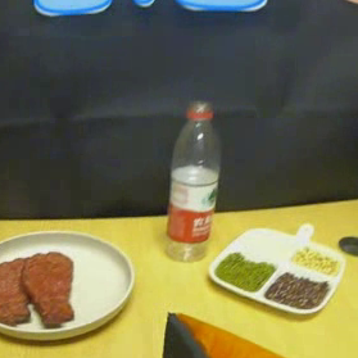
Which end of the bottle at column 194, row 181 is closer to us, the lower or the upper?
Upper

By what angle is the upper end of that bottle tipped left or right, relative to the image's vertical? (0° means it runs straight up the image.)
Right by 6 degrees

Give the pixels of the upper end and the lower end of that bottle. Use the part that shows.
column 201, row 101 and column 183, row 261

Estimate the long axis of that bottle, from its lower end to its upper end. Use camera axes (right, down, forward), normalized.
(0.09, -0.97, -0.22)

